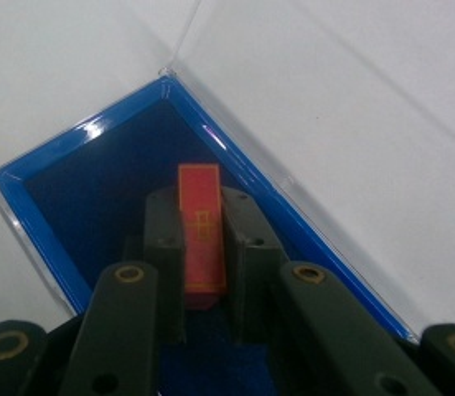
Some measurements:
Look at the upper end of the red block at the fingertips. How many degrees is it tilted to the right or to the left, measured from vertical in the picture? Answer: 4° to the left
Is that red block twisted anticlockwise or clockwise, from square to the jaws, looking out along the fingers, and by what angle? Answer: 2° anticlockwise
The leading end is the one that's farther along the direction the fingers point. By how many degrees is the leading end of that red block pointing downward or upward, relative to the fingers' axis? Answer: 47° upward
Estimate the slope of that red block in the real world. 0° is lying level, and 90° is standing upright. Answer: 3°
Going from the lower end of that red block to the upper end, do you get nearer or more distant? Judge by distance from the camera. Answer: more distant
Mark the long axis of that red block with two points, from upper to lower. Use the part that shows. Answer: (197, 163) and (208, 309)
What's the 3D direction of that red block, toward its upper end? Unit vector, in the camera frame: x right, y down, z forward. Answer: [-0.10, -0.91, 0.41]
